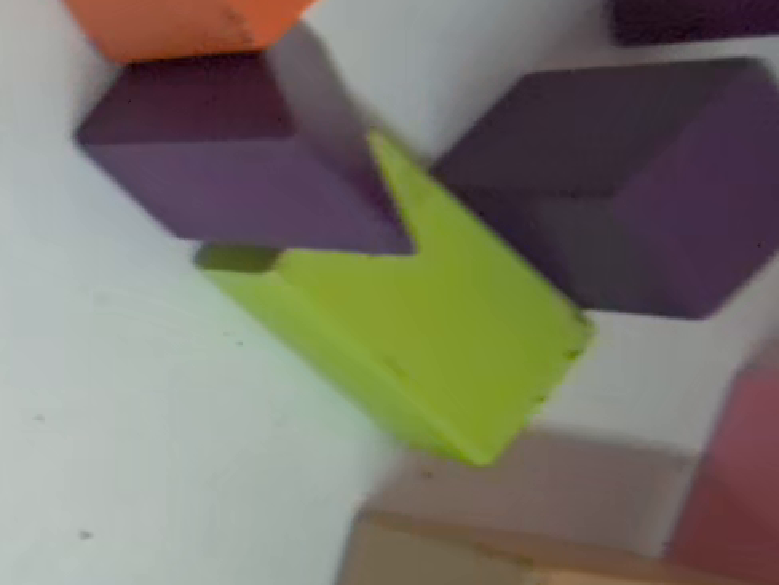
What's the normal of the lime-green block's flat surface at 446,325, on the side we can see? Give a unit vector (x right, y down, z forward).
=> (0.74, 0.16, -0.65)
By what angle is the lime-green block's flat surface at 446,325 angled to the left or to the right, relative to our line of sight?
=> to the right by 50 deg
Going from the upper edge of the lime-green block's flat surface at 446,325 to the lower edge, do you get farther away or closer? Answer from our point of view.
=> farther away
